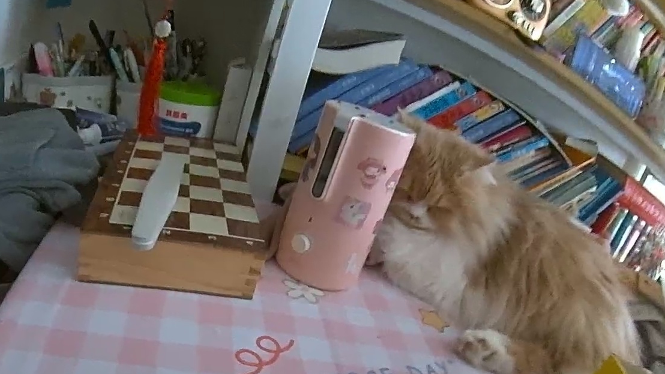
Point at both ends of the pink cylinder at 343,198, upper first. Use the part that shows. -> 376,112 and 308,284
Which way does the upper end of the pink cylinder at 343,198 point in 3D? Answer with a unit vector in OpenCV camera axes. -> x=0.34, y=-0.89, z=-0.30
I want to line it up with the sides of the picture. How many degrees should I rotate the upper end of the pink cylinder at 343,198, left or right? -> Turn it left by 21°.
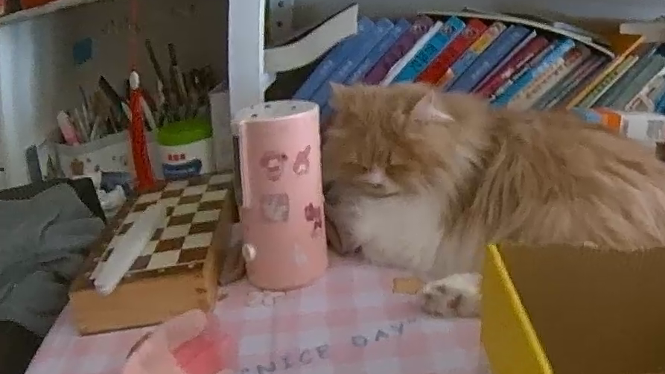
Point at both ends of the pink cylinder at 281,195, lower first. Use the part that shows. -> 291,289 and 277,101
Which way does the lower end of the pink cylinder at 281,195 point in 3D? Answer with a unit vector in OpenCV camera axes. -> x=0.05, y=0.95, z=0.32
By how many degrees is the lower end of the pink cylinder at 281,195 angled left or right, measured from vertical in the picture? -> Right by 4°.
